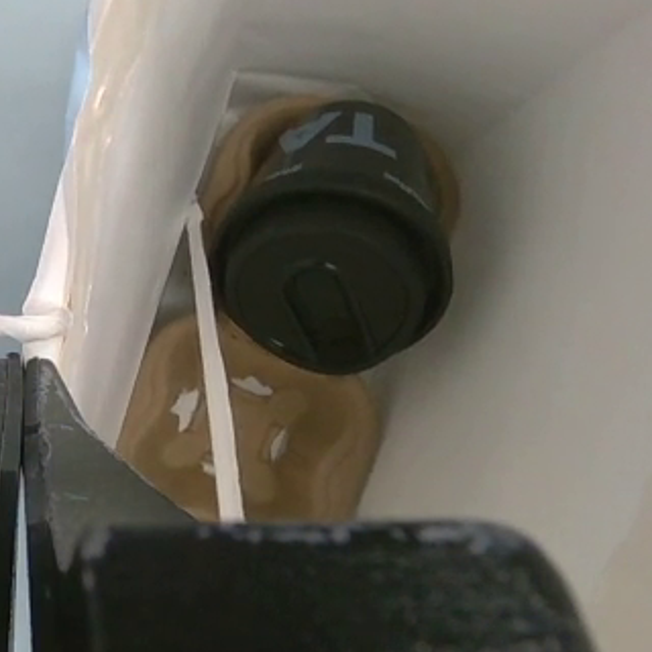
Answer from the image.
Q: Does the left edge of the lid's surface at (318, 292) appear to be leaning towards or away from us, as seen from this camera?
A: Away
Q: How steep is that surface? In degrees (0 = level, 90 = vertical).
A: 45 deg
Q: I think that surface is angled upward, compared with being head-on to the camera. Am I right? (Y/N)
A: N
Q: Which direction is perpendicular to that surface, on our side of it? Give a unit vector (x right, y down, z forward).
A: (-0.16, 0.60, -0.79)
